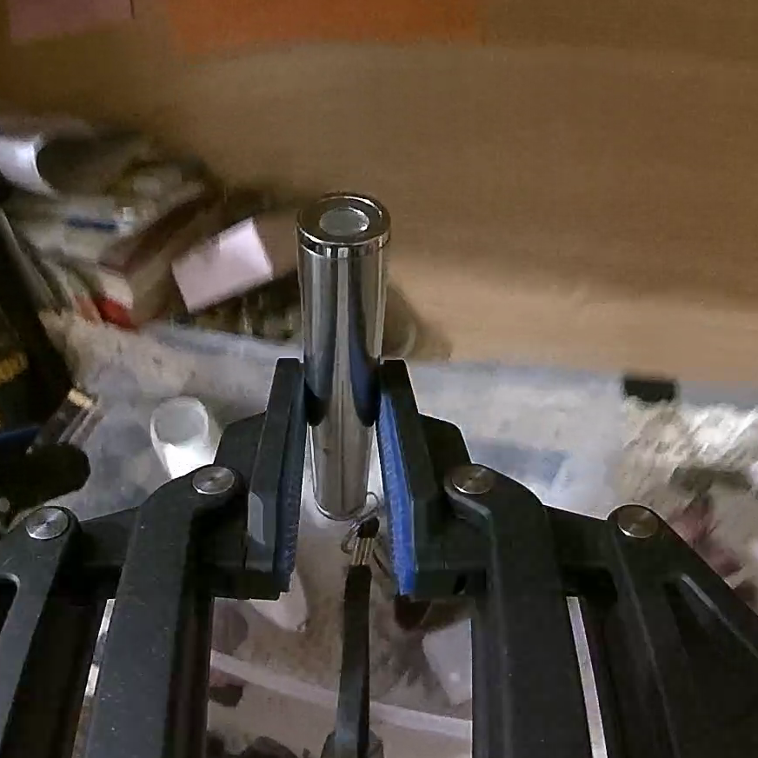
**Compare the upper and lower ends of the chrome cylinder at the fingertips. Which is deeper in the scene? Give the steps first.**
Ends: upper column 343, row 193; lower column 342, row 521
Axis, lower to upper (right, down, forward): (0.04, -0.77, -0.64)
Result: Lower

